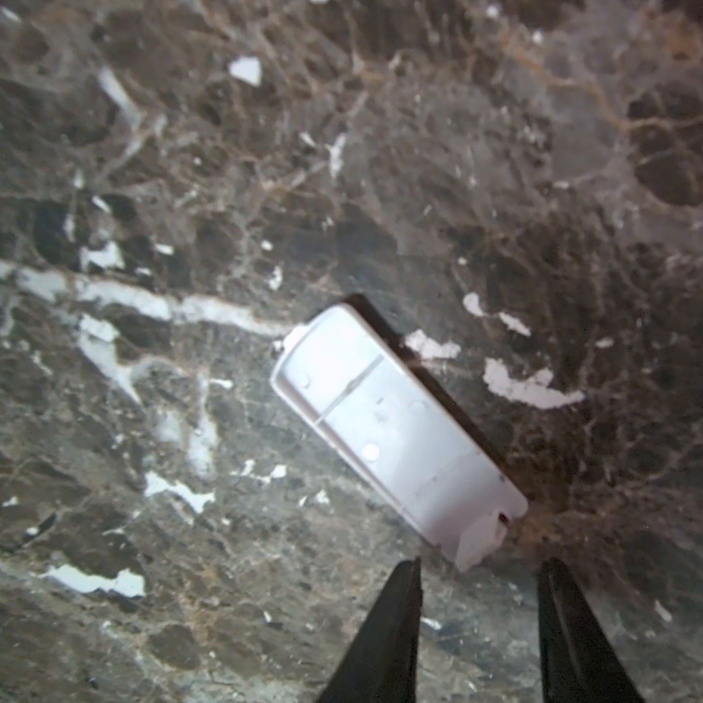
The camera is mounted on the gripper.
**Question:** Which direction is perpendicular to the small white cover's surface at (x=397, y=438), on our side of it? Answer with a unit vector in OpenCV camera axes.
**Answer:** (-0.40, 0.28, -0.87)

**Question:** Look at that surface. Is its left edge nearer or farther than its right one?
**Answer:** Farther.

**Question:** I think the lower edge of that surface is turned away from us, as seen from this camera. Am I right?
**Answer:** Yes.

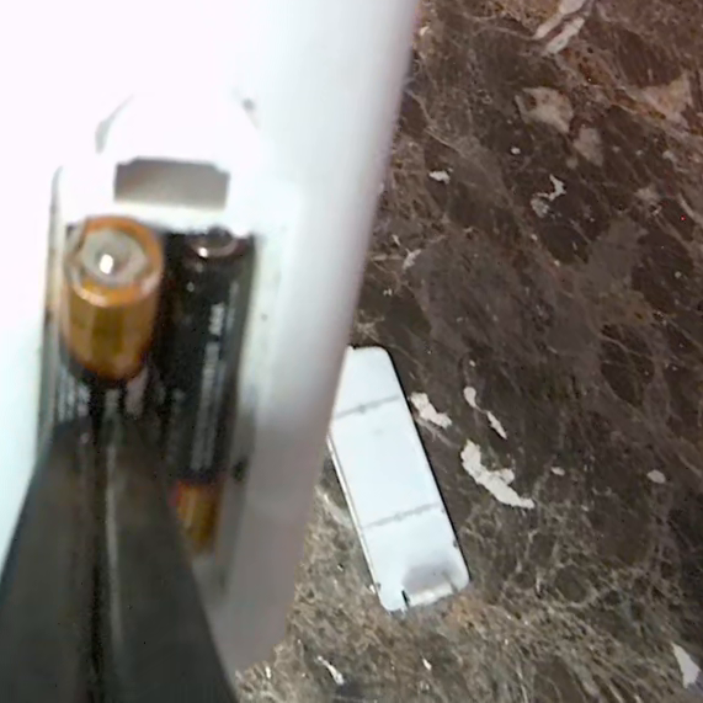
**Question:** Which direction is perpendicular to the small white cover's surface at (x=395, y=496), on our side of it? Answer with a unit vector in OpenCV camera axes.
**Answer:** (0.16, 0.10, -0.98)

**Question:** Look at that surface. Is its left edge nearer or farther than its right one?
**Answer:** Nearer.

